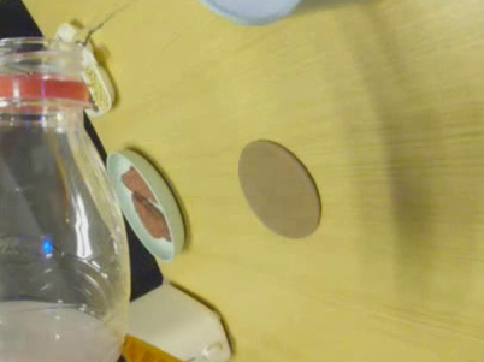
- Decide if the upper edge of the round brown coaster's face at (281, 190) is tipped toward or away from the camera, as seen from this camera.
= Toward the camera
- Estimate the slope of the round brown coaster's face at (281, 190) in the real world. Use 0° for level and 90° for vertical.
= 1°
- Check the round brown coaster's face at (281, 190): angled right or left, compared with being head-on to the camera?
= Left
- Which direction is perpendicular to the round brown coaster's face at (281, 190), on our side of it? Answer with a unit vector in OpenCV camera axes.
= (-0.75, 0.39, -0.53)
